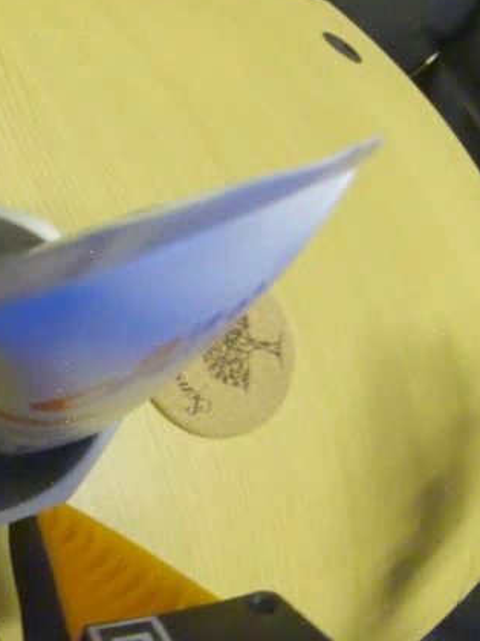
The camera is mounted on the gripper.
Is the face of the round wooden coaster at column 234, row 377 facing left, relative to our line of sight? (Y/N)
N
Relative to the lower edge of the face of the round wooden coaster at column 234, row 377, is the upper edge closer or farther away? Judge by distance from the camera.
farther away
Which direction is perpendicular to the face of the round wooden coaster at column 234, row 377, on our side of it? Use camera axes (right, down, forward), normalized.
x=0.58, y=-0.26, z=-0.77
